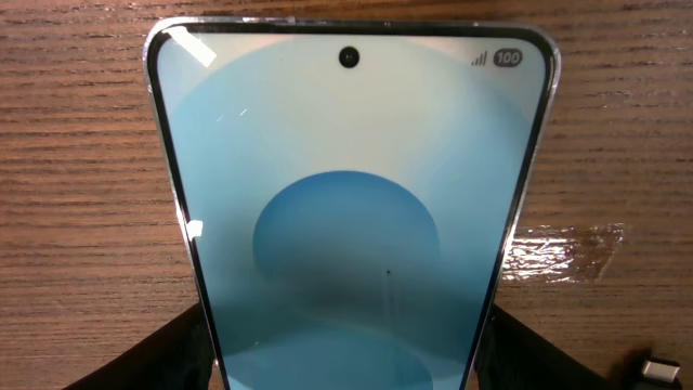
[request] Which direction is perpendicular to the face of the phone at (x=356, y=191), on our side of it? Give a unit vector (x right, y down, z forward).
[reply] [-0.01, 0.41, -0.91]
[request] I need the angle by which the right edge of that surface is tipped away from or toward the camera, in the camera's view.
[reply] 1° away from the camera
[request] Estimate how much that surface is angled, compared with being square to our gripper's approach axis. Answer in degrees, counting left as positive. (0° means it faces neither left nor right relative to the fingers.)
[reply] 0
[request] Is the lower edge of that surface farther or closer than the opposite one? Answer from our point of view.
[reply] farther
